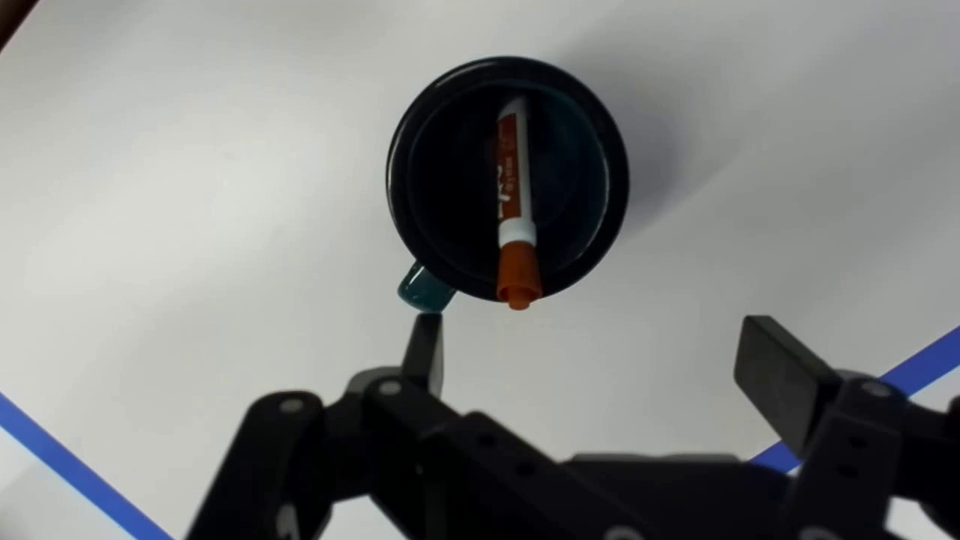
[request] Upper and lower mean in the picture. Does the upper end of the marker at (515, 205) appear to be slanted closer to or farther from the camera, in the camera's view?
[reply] farther from the camera
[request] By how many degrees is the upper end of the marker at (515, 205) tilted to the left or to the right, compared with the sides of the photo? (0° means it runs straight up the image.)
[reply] 3° to the left
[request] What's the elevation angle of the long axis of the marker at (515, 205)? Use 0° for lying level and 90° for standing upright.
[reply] 45°
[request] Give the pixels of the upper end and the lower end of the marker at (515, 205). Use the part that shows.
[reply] (509, 97) and (519, 309)
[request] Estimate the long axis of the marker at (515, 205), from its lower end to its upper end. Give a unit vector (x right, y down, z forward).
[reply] [-0.01, -0.88, 0.47]
